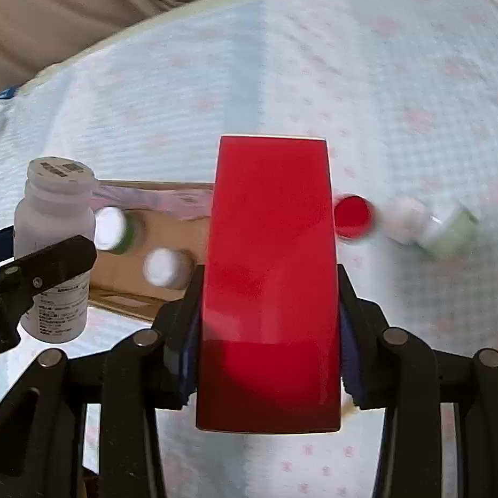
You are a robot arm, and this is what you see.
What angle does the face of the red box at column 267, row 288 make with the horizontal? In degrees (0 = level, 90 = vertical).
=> 20°
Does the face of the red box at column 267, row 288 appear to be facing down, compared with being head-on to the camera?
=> no
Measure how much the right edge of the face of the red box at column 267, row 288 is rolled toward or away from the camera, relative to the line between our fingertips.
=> 0°
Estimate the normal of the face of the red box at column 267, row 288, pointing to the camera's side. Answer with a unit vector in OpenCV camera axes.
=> (-0.04, -0.34, -0.94)
